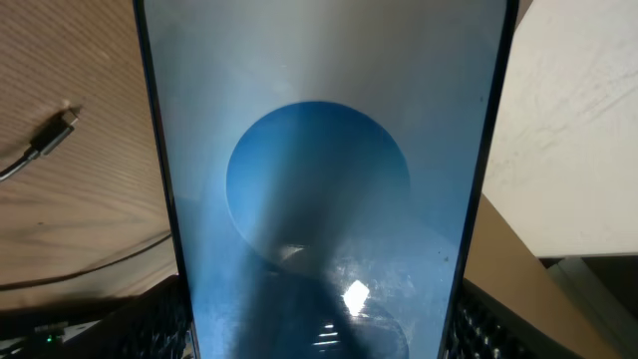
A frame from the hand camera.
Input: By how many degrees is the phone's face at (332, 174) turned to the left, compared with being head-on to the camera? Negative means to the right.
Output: 1
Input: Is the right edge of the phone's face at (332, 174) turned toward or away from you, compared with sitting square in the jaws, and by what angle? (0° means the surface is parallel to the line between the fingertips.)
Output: Toward by 3 deg
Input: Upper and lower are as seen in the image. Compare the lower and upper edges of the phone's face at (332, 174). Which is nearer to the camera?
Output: Upper
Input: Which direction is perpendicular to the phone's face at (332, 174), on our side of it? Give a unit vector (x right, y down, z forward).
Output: x=-0.06, y=0.35, z=-0.93
